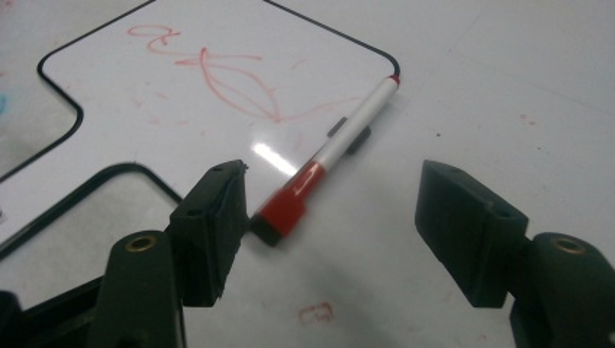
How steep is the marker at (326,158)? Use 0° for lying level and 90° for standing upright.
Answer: 0 deg
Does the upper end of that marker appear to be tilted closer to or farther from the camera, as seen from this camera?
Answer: Farther
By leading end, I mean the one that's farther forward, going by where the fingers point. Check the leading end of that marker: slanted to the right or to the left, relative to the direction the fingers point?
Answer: Right
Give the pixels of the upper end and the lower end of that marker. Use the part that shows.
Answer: (397,75) and (259,237)
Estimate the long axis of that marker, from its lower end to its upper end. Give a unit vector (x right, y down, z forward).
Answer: [0.59, -0.69, 0.42]
